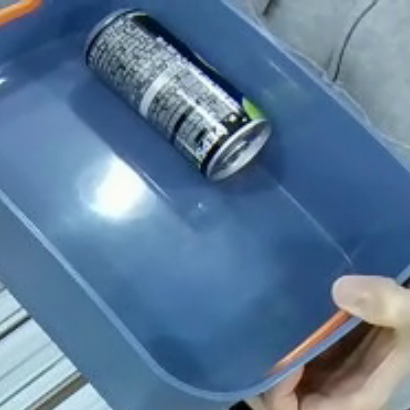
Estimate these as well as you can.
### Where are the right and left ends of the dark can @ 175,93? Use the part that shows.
246,165 and 101,23

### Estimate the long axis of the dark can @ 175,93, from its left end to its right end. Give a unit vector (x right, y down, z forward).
x=0.63, y=0.71, z=-0.31

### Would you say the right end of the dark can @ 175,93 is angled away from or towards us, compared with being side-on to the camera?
towards

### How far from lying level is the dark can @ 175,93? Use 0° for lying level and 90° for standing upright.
3 deg

